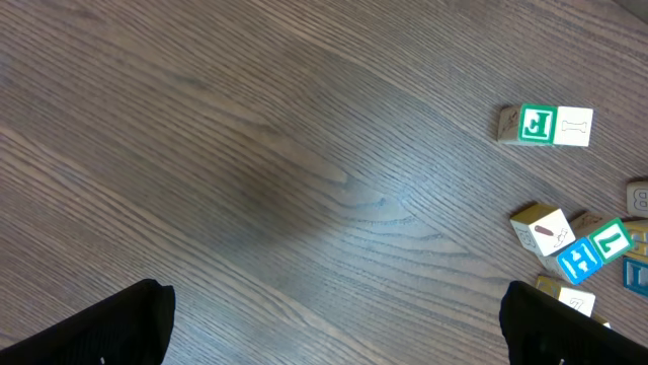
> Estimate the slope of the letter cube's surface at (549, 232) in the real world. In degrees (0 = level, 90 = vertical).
2°
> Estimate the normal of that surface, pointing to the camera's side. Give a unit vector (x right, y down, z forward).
(-0.01, 0.04, -1.00)
